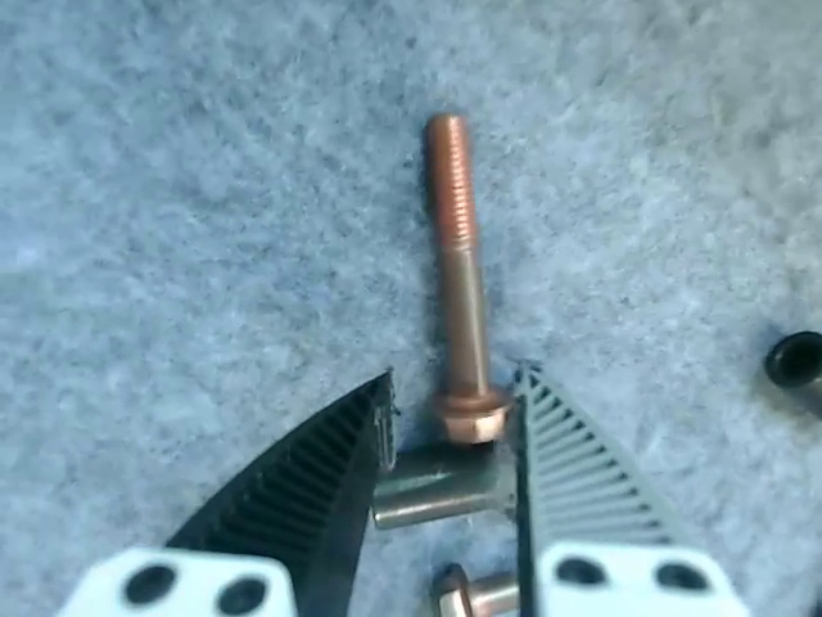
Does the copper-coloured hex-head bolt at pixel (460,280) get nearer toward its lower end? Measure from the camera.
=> no
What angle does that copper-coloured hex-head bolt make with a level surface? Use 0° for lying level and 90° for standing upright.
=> 3 degrees
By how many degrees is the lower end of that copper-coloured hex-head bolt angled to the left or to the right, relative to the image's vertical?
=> right by 5 degrees
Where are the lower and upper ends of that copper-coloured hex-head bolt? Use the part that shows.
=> (473,442) and (447,113)
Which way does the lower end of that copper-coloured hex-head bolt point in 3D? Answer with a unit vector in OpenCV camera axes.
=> [0.09, 0.98, 0.18]
